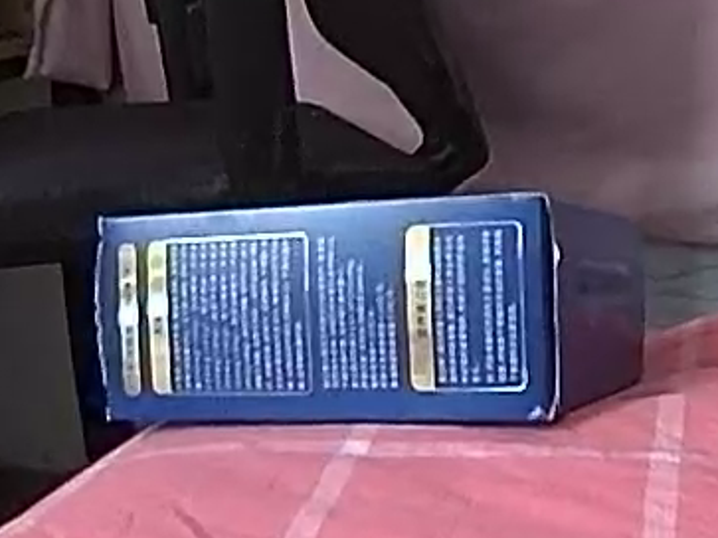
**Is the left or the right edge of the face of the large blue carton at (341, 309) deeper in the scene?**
The left edge.

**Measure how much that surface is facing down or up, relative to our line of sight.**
Down by 3 degrees.

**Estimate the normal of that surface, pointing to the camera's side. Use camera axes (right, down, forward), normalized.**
x=-0.41, y=0.02, z=-0.91

